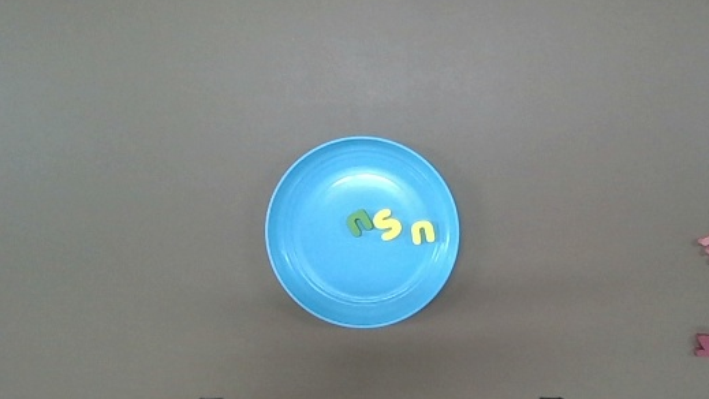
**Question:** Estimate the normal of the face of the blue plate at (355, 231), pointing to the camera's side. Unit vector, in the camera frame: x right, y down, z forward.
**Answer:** (-0.09, 0.05, -0.99)

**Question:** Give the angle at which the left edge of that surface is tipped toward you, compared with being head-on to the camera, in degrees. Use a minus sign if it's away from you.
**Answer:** -5

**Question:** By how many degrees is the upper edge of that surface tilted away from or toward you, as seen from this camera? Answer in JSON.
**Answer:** {"direction": "toward", "degrees": 6}

